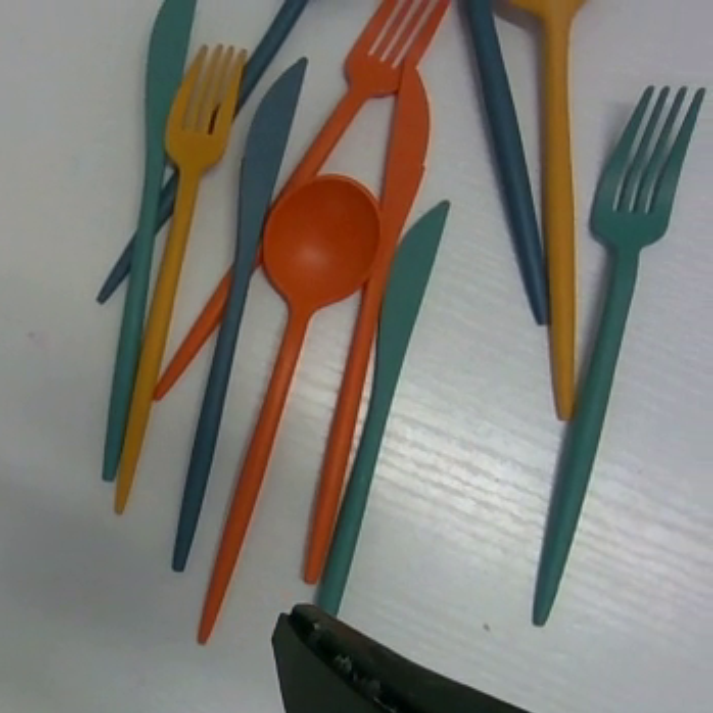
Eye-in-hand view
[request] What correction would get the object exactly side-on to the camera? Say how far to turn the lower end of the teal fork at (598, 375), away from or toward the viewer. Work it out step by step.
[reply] Ends: lower (541, 625); upper (664, 87)
Axis, upper to lower (right, down, forward): x=-0.15, y=0.98, z=-0.09
Result: Turn it away from the viewer by 6 degrees.
